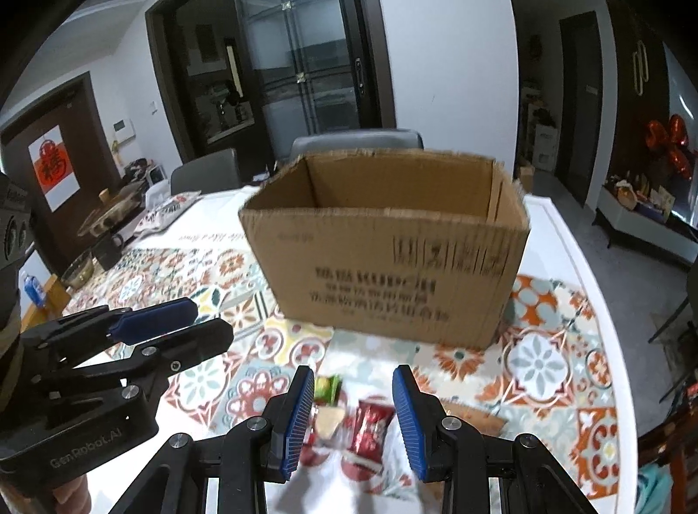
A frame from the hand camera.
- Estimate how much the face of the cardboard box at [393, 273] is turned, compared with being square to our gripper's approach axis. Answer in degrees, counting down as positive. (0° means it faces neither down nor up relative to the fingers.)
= 37
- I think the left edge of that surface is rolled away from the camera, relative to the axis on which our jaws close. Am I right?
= yes
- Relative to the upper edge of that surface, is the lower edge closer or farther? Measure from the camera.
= farther
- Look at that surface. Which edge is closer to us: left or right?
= right
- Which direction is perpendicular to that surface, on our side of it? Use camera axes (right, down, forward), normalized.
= x=-0.31, y=0.64, z=-0.70
